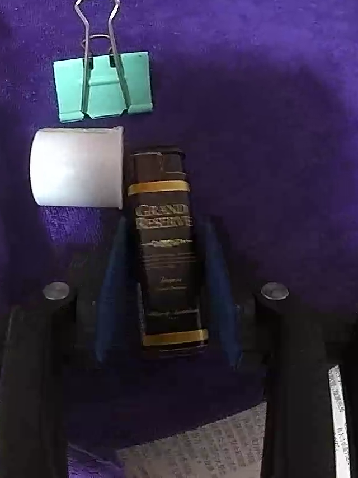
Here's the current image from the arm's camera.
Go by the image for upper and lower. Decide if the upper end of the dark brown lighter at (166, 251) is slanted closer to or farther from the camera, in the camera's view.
Farther from the camera
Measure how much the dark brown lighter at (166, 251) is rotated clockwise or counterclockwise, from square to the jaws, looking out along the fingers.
Counterclockwise by 9°
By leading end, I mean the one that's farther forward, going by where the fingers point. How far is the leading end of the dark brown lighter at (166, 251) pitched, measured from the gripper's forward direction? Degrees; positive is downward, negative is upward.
-46
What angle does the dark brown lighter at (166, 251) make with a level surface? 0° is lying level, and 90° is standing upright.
1°
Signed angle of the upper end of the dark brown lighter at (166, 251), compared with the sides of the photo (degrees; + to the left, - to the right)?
7
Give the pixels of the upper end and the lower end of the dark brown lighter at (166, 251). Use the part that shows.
(153, 148) and (179, 352)
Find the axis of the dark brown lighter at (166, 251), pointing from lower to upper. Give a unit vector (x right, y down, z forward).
[-0.13, -0.97, 0.21]
